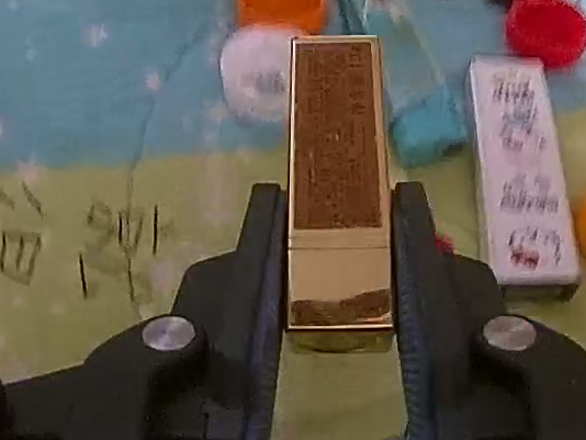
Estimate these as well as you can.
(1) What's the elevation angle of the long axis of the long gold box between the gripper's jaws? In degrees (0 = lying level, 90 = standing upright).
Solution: 4 degrees
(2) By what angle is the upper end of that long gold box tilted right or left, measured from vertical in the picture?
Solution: 0 degrees
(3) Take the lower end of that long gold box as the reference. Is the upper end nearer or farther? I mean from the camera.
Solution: Farther
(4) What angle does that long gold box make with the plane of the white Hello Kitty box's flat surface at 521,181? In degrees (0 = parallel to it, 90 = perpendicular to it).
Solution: 5 degrees
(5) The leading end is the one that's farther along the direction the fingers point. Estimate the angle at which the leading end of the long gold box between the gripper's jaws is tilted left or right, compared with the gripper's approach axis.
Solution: 0 degrees
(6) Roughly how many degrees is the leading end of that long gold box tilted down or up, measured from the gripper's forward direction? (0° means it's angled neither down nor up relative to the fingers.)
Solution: Up by 35 degrees
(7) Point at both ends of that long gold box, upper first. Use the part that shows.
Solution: 336,36 and 338,353
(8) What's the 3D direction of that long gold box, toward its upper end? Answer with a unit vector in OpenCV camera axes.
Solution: x=0.03, y=-0.92, z=0.40
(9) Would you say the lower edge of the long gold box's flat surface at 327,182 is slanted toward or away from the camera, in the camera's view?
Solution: Toward
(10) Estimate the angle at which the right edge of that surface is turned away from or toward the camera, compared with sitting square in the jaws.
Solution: Away by 1 degree
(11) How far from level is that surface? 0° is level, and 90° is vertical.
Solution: 7 degrees
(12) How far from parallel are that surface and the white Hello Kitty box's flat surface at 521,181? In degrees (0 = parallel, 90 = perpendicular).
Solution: 6 degrees
